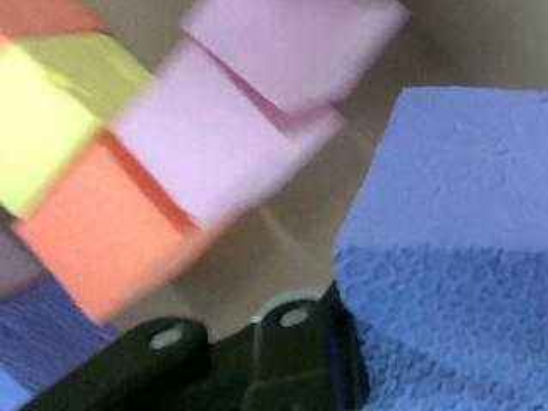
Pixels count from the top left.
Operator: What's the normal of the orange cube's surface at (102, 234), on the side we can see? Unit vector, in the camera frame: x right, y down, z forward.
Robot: x=-0.47, y=0.29, z=-0.83
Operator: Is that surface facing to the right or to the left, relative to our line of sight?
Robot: to the left
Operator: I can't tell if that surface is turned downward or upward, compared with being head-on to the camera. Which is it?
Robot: downward
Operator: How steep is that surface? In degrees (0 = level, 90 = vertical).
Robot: 0°
